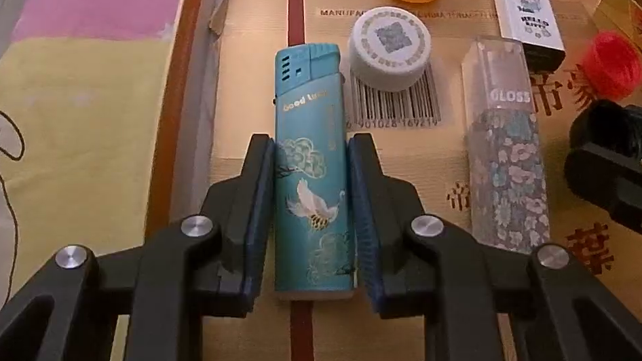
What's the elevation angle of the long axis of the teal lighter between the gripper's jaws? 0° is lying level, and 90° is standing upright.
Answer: 2 degrees.
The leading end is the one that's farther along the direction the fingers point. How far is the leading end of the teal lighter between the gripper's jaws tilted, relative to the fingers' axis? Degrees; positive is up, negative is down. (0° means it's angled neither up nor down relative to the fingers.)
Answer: 38
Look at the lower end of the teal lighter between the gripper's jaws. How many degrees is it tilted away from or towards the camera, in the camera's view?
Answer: Towards the camera by 20 degrees.
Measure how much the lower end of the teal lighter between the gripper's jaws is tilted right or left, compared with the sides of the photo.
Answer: Right by 2 degrees.
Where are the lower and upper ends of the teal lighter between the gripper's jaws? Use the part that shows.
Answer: <315, 298> and <305, 43>
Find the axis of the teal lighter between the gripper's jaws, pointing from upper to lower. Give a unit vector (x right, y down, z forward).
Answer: [0.05, 0.95, -0.29]
